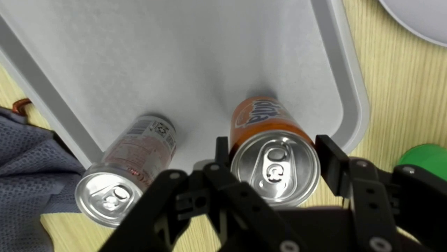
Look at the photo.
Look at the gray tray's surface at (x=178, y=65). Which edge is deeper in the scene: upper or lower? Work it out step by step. Normal (right, down, forward): (-0.04, 0.42, -0.91)
Result: Lower.
